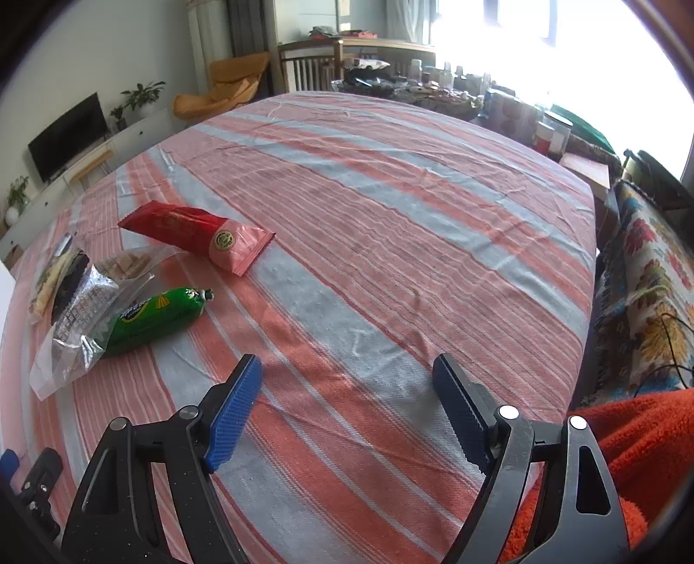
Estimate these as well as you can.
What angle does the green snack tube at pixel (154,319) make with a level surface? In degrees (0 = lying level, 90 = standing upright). 0°
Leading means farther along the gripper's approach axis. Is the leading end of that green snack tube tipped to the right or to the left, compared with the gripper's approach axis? to the right
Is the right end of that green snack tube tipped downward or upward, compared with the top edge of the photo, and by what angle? upward by 27°
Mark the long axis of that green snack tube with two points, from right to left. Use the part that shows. (212,291) and (99,349)
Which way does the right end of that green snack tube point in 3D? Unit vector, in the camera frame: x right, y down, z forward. x=0.88, y=-0.39, z=0.29
